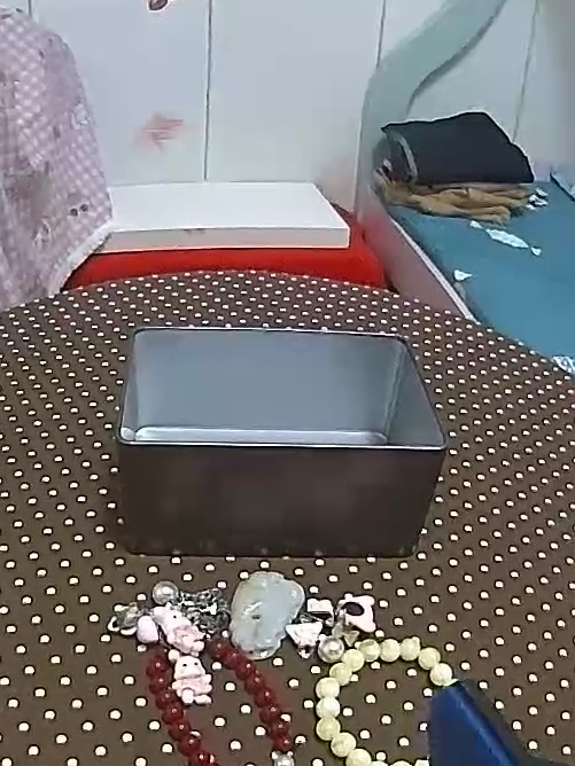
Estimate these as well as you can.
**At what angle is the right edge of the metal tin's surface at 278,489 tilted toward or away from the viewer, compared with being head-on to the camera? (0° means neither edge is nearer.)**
6° away

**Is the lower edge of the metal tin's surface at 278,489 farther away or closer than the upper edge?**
farther away

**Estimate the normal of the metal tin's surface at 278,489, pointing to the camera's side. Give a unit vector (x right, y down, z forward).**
(0.09, 0.57, -0.82)

